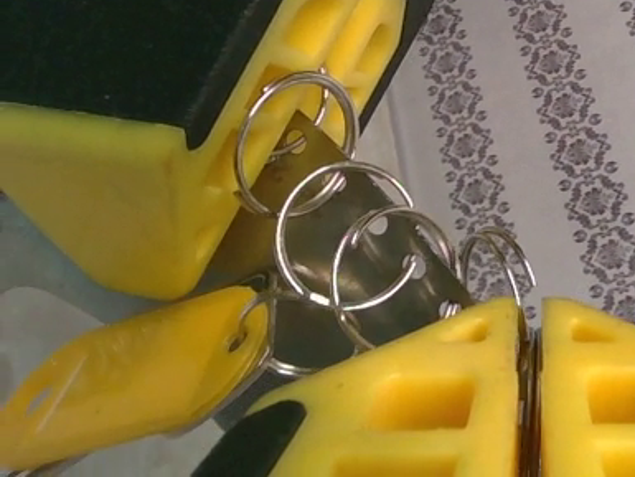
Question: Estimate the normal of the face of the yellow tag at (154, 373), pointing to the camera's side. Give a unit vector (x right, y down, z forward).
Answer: (-0.50, -0.34, -0.79)

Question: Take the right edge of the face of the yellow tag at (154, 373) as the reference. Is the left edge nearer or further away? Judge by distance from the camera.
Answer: Further away

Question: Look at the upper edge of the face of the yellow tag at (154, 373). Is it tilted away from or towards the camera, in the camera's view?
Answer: Away from the camera

